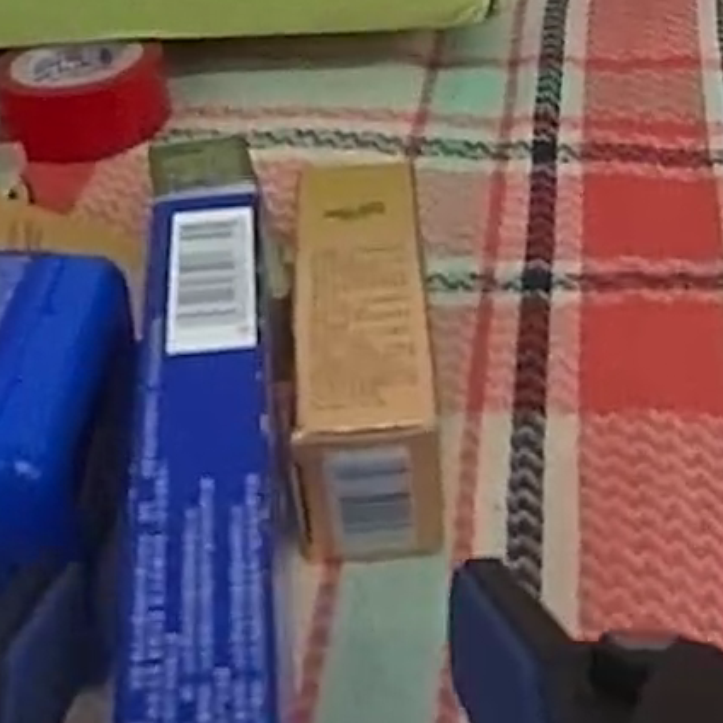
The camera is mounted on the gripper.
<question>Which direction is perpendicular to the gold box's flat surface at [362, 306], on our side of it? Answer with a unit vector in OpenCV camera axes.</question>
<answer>x=-0.09, y=-0.75, z=-0.65</answer>
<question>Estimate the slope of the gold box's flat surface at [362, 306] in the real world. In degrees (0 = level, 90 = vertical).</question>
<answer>4 degrees</answer>
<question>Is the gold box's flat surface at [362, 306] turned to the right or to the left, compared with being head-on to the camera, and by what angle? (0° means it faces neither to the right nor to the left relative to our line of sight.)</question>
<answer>Left by 8 degrees</answer>
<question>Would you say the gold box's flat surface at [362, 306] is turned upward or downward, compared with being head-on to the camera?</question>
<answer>Up</answer>
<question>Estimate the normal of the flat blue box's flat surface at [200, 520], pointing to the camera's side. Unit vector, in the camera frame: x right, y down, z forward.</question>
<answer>x=-0.07, y=-0.74, z=-0.67</answer>
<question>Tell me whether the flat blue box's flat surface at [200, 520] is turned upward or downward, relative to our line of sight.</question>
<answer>Up</answer>
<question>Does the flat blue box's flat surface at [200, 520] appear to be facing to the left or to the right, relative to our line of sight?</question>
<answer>Left</answer>
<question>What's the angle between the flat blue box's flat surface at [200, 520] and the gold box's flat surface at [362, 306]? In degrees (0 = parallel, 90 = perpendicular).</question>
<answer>2 degrees</answer>
